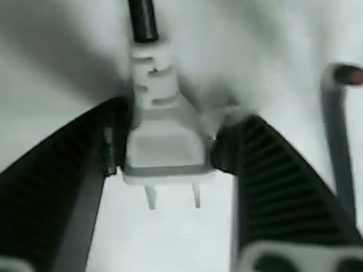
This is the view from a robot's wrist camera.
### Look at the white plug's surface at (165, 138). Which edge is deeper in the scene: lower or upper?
the lower edge

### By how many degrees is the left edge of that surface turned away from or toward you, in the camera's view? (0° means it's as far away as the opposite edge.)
6 degrees away from me

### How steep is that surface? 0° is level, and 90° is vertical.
14 degrees

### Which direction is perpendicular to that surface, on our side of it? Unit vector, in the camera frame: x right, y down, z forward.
x=-0.05, y=0.58, z=-0.82

